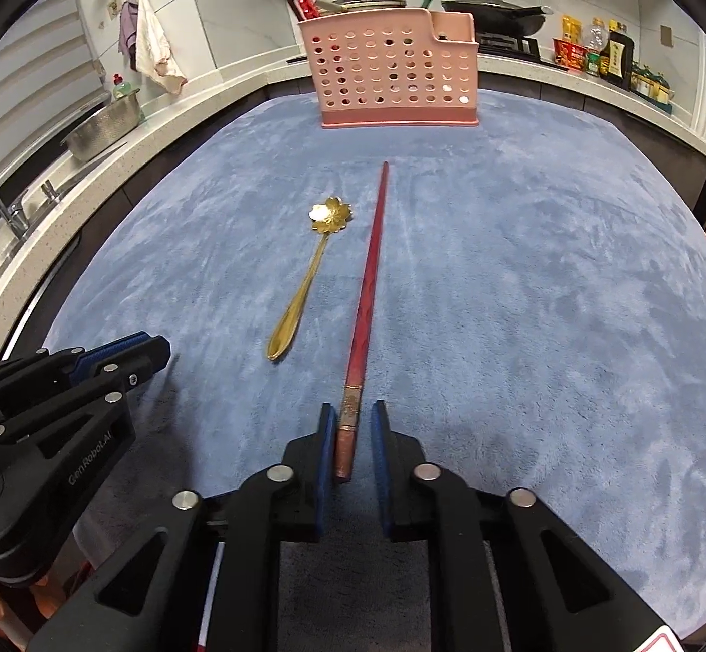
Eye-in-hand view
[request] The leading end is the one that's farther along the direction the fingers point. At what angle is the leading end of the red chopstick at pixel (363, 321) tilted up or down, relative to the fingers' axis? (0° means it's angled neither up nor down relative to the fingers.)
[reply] Up by 43°.
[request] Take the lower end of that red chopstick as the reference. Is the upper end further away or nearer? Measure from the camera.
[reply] Further away.
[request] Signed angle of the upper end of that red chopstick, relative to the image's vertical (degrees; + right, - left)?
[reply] 8
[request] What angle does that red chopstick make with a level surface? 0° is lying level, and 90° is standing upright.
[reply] 1°.
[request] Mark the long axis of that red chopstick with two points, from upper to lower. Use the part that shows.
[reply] (385, 162) and (339, 482)
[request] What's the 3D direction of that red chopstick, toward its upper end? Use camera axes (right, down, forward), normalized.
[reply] (0.14, -0.82, 0.56)
